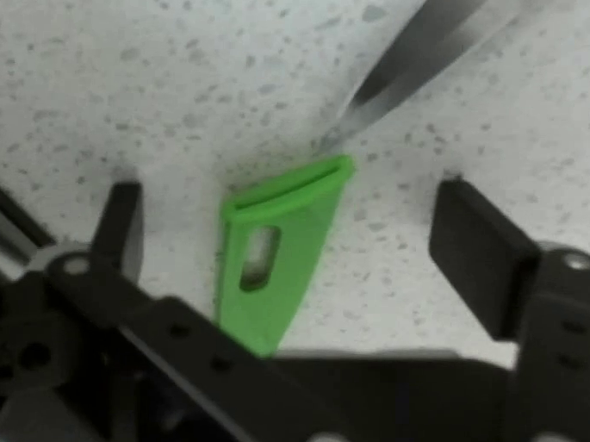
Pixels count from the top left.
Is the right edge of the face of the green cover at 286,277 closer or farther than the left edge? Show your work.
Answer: Normal (right, down, forward): x=0.29, y=0.67, z=-0.68
Result: farther
